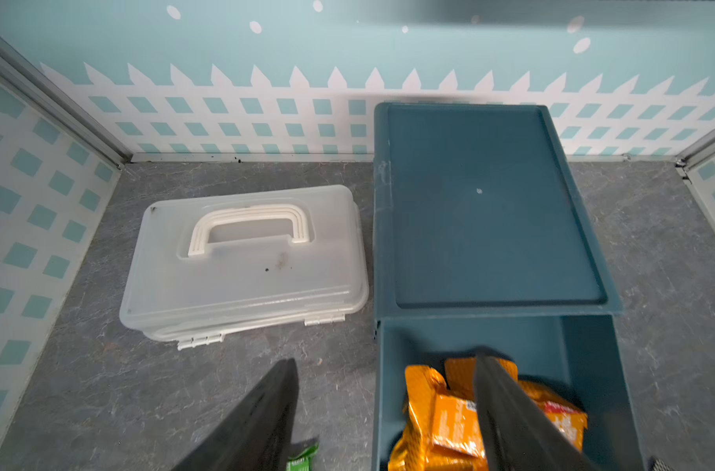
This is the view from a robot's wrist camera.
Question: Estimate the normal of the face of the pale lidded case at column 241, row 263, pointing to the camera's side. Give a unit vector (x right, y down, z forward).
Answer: (-0.01, -0.43, -0.90)

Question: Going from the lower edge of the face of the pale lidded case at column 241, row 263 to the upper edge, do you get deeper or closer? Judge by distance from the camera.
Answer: deeper

